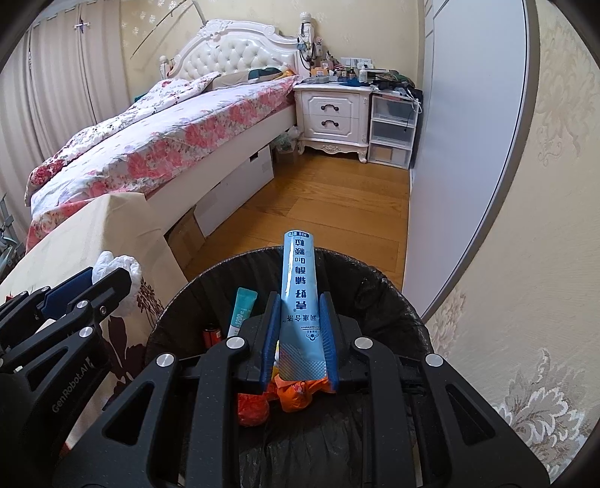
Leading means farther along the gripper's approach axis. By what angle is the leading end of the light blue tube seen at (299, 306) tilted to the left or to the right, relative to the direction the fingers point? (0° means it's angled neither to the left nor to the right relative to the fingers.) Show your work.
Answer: Ends: upper (296, 230); lower (303, 380)
Axis, lower to upper (right, down, forward): (-0.04, -0.77, 0.64)
Fingers: (0.00, -0.26, 0.96)
Result: 3° left
